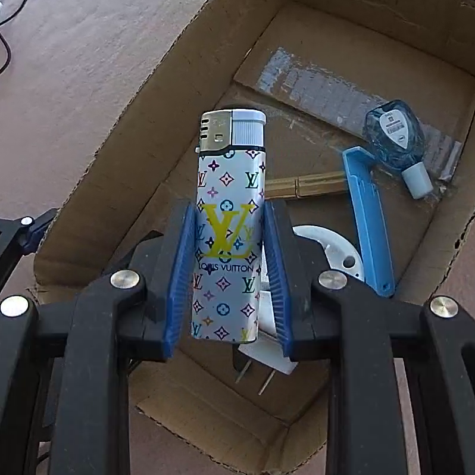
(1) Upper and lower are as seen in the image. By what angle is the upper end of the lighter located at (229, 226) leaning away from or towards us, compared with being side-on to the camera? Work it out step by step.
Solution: Ends: upper (235, 108); lower (222, 342)
Axis, lower to upper (right, down, forward): (0.06, -0.99, -0.09)
Result: Towards by 4 degrees
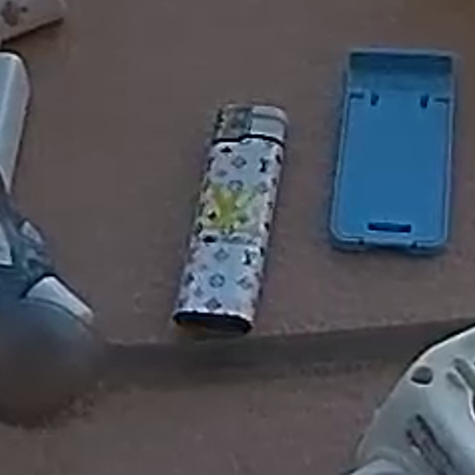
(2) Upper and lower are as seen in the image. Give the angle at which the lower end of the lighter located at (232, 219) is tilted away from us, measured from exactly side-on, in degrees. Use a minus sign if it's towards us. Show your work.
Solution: Ends: lower (210, 335); upper (255, 102)
Axis, upper to lower (right, down, forward): (-0.15, 0.81, -0.57)
Result: -36
